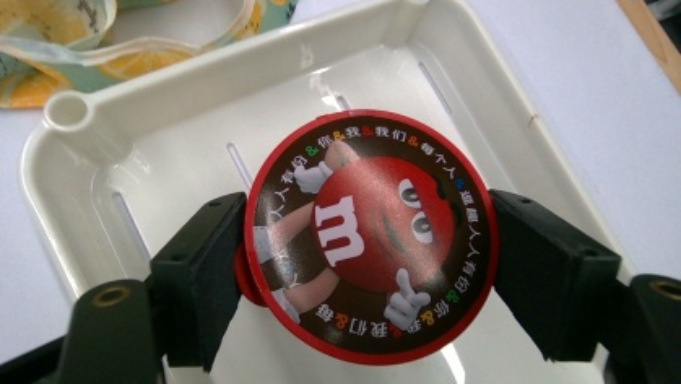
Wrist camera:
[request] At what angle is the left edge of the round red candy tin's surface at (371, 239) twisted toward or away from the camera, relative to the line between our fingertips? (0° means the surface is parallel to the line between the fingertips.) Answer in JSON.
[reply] {"direction": "toward", "degrees": 4}
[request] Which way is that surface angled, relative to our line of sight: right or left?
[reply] Right
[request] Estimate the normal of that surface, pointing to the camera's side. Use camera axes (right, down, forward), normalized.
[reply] [0.08, -0.21, -0.98]
